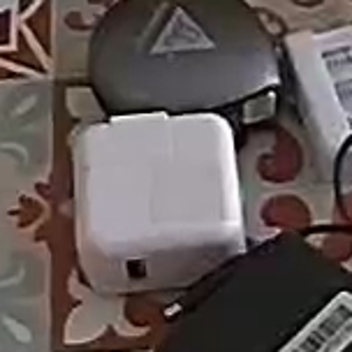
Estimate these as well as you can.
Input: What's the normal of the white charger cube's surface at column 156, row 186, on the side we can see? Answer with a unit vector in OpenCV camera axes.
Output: [-0.09, -0.55, -0.83]
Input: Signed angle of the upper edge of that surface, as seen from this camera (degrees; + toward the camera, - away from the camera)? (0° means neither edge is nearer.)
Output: -33
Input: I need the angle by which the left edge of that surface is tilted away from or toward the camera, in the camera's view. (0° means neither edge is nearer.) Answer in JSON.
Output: {"direction": "away", "degrees": 7}
